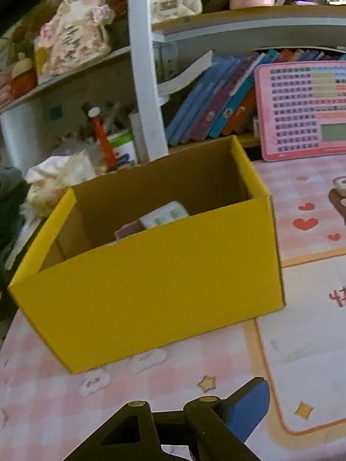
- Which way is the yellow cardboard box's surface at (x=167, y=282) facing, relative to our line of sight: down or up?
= Down.
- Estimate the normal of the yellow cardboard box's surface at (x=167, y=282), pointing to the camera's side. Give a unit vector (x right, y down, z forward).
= (0.01, 0.48, -0.88)
